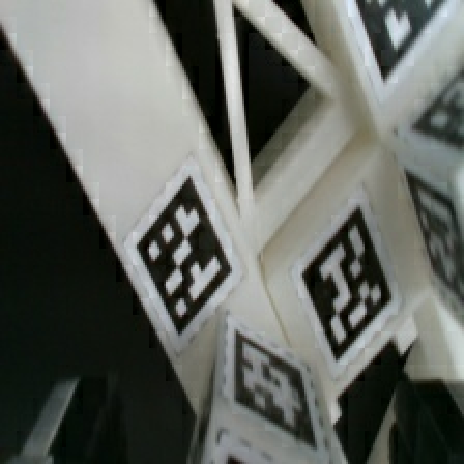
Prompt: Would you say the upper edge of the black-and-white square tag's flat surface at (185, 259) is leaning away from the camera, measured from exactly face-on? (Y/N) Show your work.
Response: Normal (right, down, forward): [0.03, 0.28, -0.96]
Result: N

